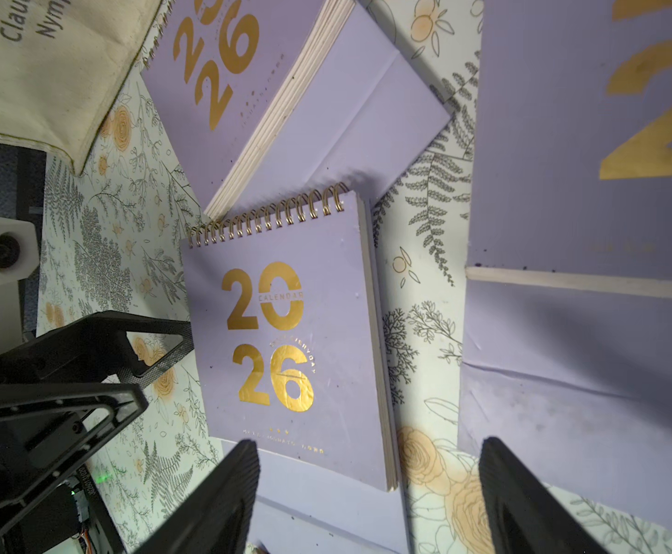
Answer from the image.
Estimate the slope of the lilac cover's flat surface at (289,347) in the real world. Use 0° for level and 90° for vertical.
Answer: 3°
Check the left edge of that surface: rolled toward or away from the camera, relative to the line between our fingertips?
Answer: away
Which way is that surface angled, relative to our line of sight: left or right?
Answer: left
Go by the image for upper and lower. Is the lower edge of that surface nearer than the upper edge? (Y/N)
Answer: N
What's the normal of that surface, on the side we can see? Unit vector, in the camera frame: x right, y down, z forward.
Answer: [-0.59, 0.11, -0.80]
